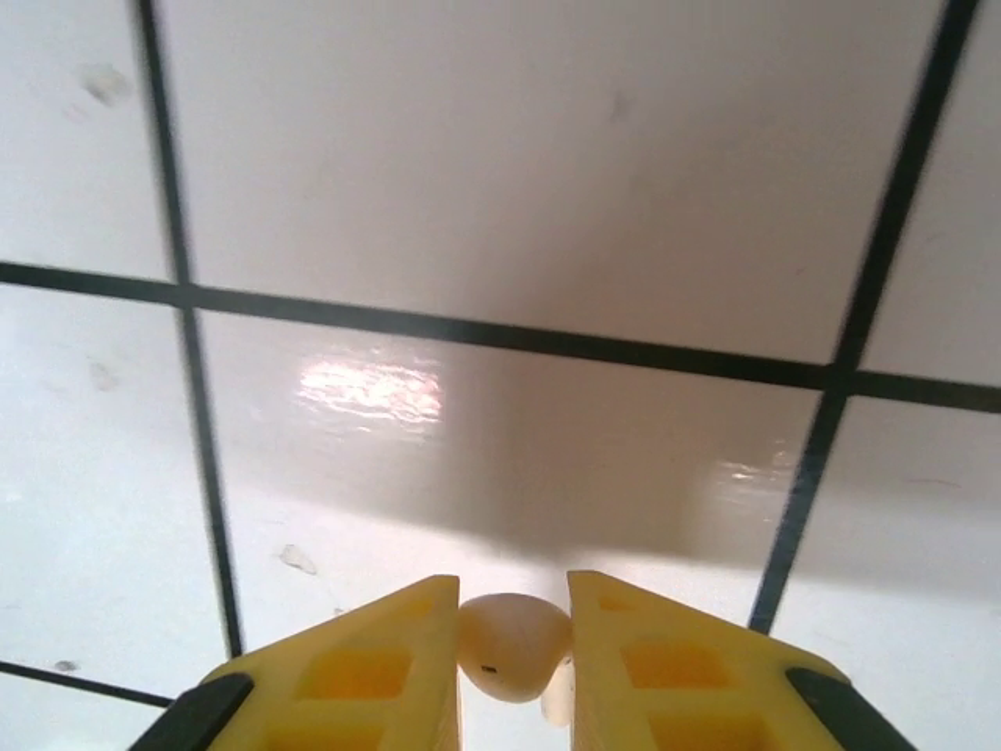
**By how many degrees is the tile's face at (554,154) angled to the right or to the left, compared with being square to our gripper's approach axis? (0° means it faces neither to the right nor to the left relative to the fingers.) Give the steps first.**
Normal (right, down, forward): [-0.17, 0.38, -0.91]
Fingers: [0.00, -0.44, 0.90]
Result: 10° left

